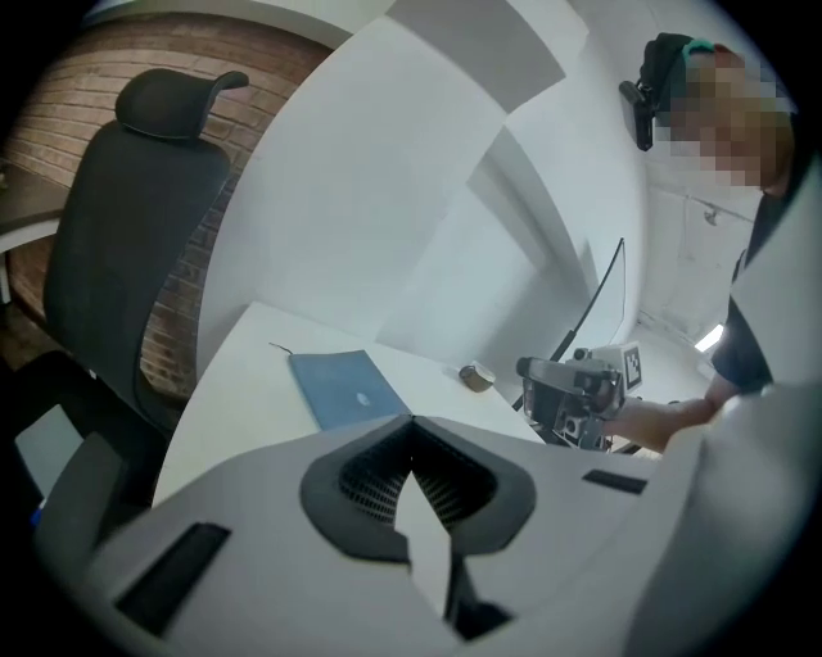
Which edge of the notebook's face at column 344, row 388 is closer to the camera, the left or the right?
Left.
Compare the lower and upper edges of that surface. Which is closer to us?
Lower.
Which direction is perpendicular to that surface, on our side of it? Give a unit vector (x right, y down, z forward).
[0.50, -0.82, -0.27]
